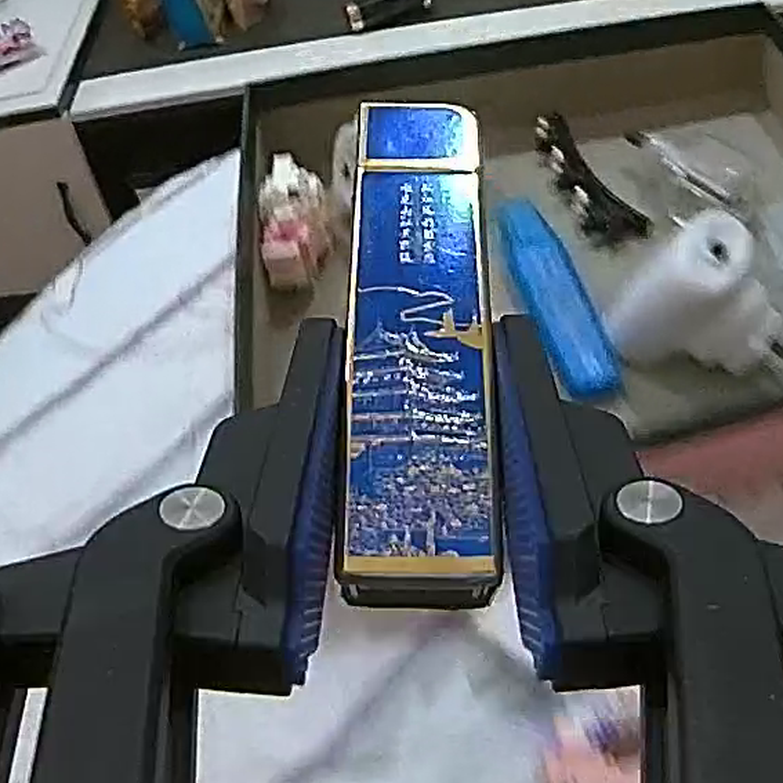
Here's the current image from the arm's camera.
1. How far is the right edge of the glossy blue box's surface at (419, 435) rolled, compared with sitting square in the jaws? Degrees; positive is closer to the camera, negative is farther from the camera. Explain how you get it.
Normal (right, down, forward): [-0.05, -0.40, -0.92]
Line between the fingertips: [1.00, 0.01, 0.00]
Result: 3
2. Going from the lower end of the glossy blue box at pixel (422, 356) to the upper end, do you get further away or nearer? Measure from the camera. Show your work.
Ends: upper (413, 104); lower (430, 607)
Axis, lower to upper (right, down, forward): [-0.01, -0.91, 0.41]
Result: Further away
